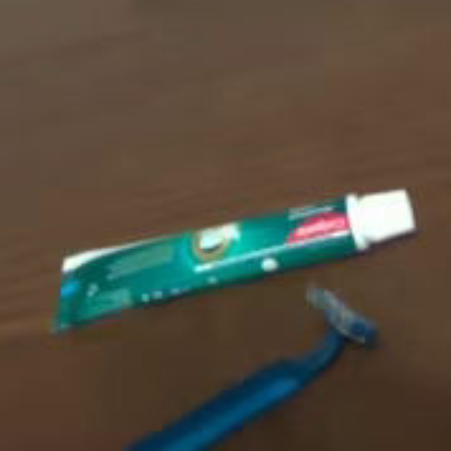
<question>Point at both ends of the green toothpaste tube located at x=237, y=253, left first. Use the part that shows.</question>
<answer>x=50, y=297 and x=412, y=211</answer>
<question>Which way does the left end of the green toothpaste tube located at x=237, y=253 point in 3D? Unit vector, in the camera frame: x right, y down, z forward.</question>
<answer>[-0.95, 0.21, 0.23]</answer>
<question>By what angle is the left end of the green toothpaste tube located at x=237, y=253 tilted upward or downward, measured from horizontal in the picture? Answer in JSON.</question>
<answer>{"direction": "down", "degrees": 13}</answer>
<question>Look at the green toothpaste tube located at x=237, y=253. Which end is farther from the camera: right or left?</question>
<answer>Left</answer>
